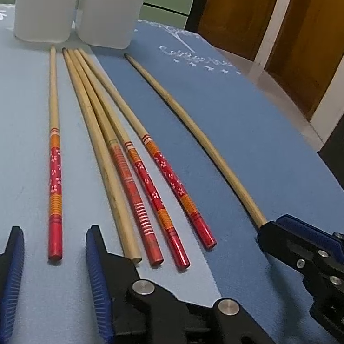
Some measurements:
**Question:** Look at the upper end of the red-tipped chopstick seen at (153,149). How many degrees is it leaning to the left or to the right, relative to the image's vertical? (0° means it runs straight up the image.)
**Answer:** Left by 33 degrees

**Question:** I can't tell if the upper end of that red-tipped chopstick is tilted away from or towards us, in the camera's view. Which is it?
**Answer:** Away

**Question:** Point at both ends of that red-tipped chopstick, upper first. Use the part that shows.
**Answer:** (84,55) and (212,248)

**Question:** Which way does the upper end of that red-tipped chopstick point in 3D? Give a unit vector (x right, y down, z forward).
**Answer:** (-0.48, -0.72, 0.50)

